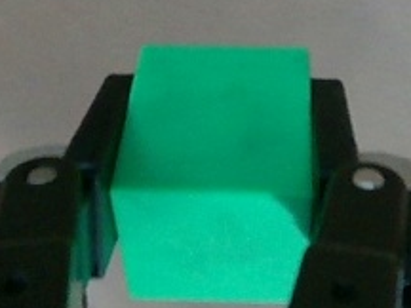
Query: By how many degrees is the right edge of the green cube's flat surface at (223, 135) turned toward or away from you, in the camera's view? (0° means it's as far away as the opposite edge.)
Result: 1° toward
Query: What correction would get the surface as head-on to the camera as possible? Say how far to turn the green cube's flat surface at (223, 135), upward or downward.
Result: turn it 39° down
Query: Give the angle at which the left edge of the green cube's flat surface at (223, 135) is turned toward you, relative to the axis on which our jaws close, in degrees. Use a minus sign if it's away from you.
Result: 3
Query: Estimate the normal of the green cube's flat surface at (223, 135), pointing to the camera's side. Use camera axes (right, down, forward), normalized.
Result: x=-0.03, y=-0.62, z=-0.79
